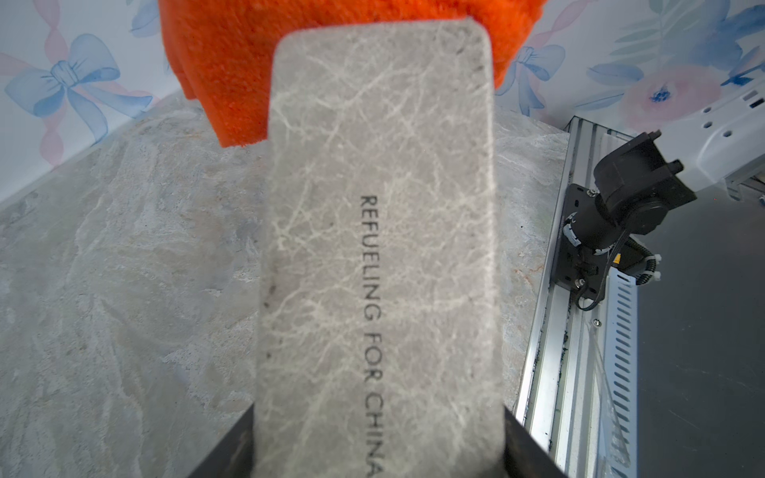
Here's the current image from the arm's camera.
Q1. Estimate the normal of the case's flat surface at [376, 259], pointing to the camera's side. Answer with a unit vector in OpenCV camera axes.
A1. x=-0.04, y=-0.14, z=-0.99

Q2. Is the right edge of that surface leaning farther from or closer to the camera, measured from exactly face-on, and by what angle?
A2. Closer to the camera by 4 deg

